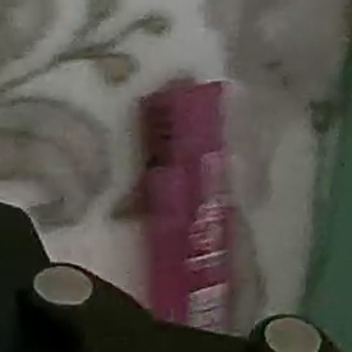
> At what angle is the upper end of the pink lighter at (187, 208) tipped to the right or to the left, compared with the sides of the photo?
4° to the left.
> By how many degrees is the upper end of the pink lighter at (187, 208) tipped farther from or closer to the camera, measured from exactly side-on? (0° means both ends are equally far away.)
9° closer to the camera.
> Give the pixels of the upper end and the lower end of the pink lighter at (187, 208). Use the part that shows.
(175, 83) and (192, 333)
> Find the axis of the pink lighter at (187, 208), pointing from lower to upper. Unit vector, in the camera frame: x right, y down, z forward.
x=-0.11, y=-0.99, z=-0.11
